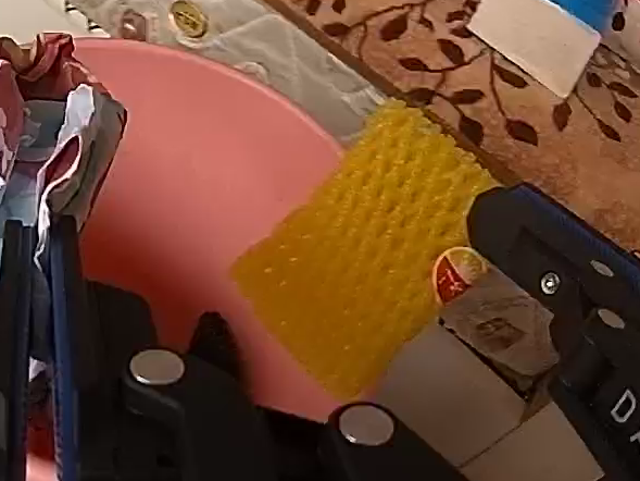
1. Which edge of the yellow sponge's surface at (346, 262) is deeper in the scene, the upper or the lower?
the upper edge
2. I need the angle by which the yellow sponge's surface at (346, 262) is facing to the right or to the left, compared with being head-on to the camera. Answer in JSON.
{"direction": "left", "degrees": 2}
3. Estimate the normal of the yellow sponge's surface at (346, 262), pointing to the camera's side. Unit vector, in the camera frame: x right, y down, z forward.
[-0.07, -0.25, -0.96]
